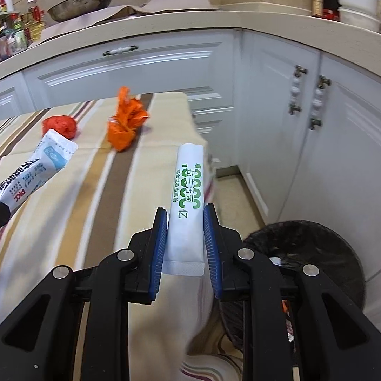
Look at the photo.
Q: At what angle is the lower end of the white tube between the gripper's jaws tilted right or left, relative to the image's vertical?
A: 3 degrees left
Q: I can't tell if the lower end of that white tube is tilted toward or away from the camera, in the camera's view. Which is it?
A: toward
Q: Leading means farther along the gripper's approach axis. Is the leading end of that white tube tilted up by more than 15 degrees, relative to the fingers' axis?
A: yes
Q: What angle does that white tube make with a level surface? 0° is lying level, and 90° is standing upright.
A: 16 degrees
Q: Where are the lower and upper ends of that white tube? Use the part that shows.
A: (184,275) and (190,143)
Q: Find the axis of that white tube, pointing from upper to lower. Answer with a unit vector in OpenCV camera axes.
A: x=-0.04, y=0.88, z=-0.47
